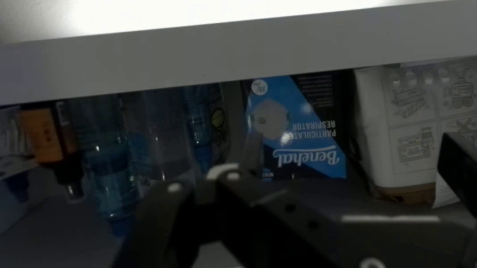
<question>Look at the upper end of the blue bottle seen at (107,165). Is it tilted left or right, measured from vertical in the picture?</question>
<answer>Left.</answer>
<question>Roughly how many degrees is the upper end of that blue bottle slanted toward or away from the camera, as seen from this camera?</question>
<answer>21 degrees toward.</answer>
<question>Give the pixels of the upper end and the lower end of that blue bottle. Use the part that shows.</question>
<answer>(88,96) and (126,234)</answer>
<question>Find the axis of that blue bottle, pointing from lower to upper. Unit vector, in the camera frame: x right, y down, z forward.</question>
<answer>[-0.14, -0.93, -0.34]</answer>
